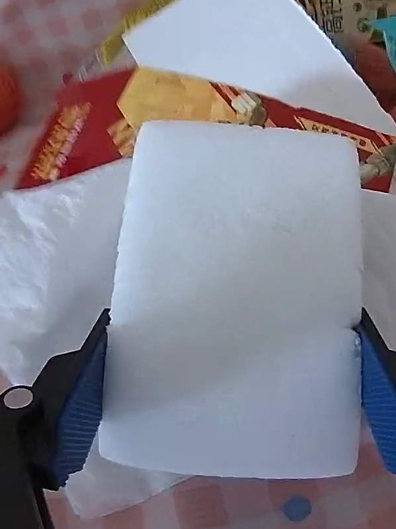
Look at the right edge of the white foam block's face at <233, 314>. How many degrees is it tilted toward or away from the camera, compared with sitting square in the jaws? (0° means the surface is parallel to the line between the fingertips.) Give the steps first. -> Normal (right, down, forward): [-0.05, -0.20, -0.98]
Line between the fingertips: [1.00, 0.01, -0.07]
Result: Away from the camera by 1 deg
